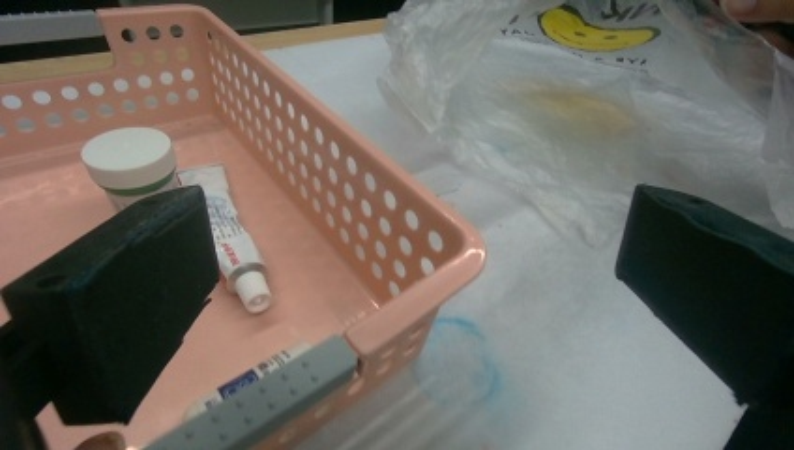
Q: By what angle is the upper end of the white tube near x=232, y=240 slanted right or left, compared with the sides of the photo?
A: 19 degrees left.
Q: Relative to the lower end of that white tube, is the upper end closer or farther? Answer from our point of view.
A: Farther.
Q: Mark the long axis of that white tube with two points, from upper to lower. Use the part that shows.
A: x=206, y=164 and x=257, y=313
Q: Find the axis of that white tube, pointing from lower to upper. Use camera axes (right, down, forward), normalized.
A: (-0.48, -0.62, 0.63)
